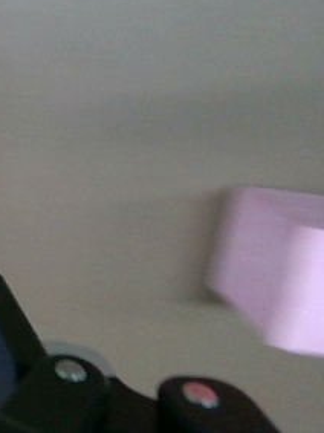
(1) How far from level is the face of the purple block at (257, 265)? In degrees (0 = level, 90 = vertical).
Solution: 89°
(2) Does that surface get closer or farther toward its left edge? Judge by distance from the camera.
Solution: farther
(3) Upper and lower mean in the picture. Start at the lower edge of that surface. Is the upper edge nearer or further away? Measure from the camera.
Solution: further away
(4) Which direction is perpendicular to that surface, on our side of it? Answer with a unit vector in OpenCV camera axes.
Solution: [-0.89, -0.11, -0.43]
